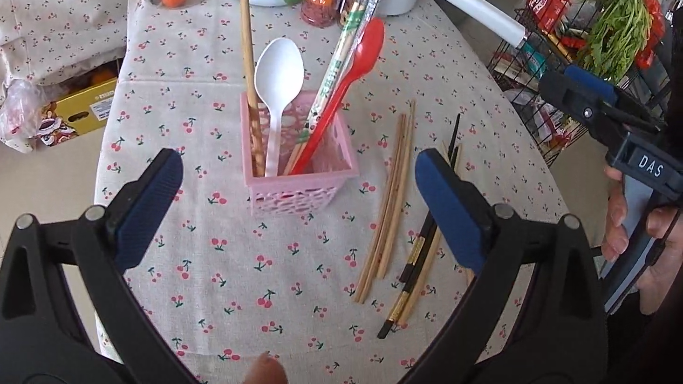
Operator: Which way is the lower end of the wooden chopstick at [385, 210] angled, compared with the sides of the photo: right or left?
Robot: left
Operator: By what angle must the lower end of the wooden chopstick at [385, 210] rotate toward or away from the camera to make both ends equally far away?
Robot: turn it away from the camera by 26 degrees
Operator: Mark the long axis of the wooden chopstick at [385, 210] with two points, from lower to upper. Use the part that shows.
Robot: [358, 302] and [402, 114]
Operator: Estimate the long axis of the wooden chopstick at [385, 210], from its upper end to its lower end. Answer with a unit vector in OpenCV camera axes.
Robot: (-0.26, 0.87, -0.42)
